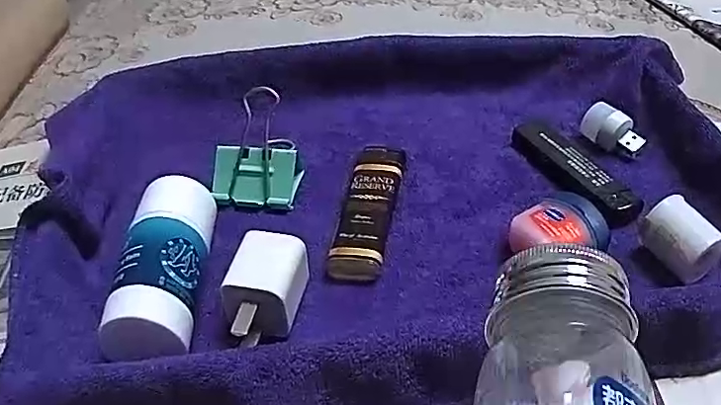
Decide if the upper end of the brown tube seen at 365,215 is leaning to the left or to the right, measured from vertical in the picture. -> To the right.
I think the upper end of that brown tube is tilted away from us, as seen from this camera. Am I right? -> Yes.
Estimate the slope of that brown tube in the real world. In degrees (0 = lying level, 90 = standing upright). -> 2 degrees.
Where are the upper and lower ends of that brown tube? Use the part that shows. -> 382,146 and 350,285
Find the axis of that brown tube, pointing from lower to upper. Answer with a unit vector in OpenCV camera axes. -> [0.16, -0.67, 0.73]
